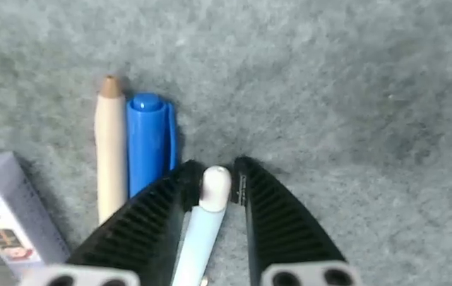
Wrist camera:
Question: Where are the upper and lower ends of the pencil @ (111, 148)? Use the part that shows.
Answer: (110, 75) and (111, 223)

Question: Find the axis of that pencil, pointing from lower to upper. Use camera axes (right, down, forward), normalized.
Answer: x=0.14, y=-0.88, z=-0.46

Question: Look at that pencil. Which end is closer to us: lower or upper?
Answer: Upper.

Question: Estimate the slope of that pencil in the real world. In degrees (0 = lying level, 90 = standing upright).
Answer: 6°.

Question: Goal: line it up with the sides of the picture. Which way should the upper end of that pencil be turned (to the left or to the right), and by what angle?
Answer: Turn it 1° right.

